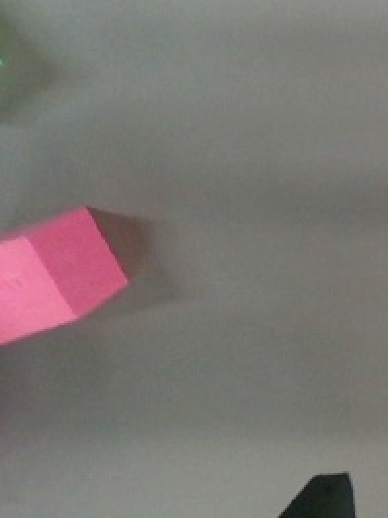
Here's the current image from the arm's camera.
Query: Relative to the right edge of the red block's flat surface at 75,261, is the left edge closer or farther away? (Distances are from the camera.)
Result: closer
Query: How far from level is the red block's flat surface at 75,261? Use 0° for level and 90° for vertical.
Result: 90 deg
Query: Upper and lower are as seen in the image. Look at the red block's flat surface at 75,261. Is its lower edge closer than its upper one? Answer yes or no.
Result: yes
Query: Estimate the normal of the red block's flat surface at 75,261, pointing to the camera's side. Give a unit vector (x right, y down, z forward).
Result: [0.80, -0.29, -0.52]
